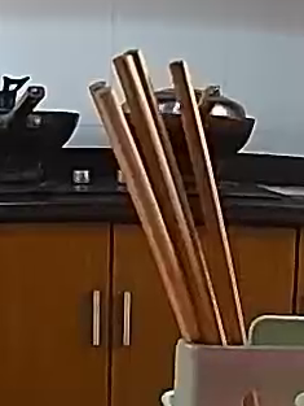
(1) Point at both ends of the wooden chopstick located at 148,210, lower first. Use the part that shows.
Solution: 193,342 and 99,81
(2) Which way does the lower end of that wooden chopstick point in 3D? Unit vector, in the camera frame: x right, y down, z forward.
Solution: x=0.31, y=0.90, z=0.29
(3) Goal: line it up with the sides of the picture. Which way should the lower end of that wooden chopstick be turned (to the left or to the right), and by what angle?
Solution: turn it left by 20°
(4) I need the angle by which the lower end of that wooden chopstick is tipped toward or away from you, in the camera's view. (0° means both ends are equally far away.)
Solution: away by 18°
